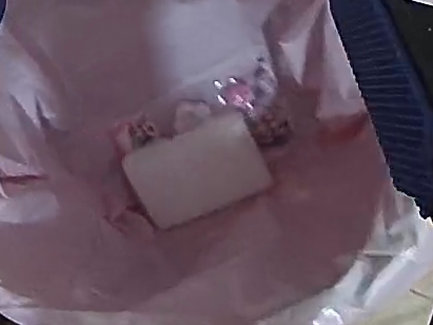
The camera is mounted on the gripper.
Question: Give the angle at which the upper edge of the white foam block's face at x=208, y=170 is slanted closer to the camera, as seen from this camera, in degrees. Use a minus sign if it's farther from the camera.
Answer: 14

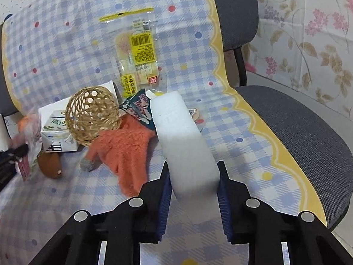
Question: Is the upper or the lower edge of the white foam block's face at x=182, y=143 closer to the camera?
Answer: Lower.

